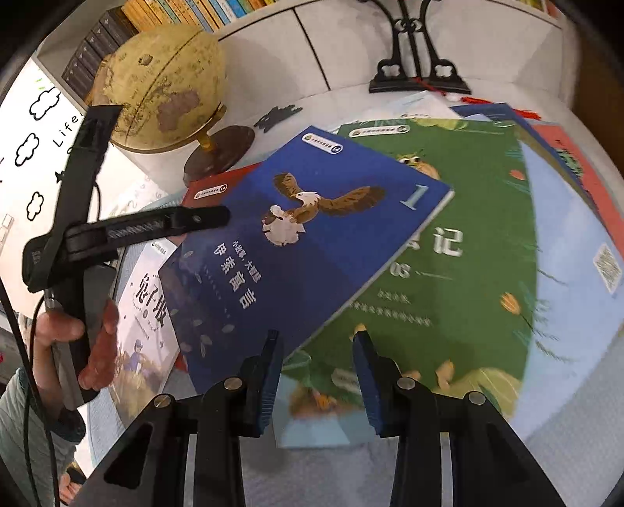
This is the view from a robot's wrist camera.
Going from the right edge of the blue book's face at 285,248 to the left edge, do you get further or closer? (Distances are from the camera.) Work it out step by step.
Normal (right, down, forward): x=-0.40, y=-0.41, z=-0.82
Result: further
